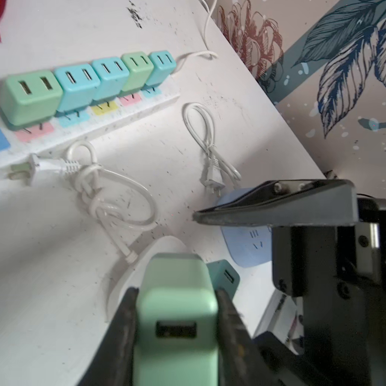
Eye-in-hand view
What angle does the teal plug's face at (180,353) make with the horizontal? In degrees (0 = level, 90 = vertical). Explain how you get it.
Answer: Normal (right, down, forward): [0.07, 0.06, -1.00]
Up: [0.59, -0.37, -0.72]
Result: 43 deg
